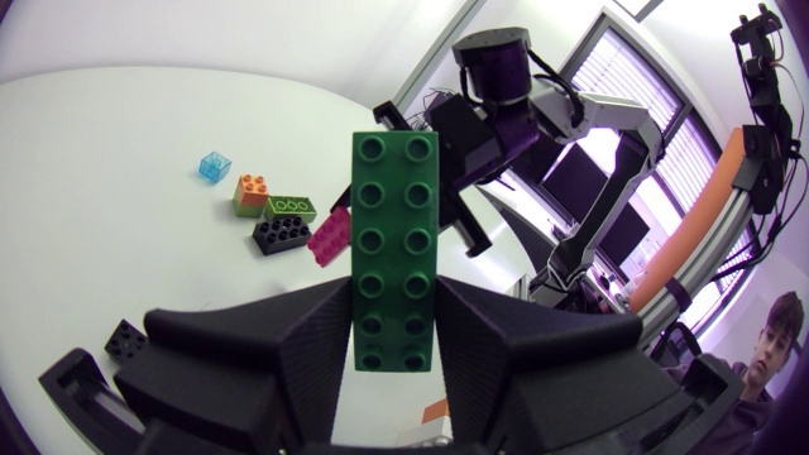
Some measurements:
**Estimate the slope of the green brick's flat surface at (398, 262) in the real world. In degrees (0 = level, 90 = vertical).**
65 deg

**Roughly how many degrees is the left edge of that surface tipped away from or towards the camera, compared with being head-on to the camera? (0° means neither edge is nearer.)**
1 deg towards the camera

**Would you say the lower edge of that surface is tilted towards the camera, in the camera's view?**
no

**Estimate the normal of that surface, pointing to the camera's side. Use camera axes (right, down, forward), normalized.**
x=0.04, y=0.07, z=-1.00

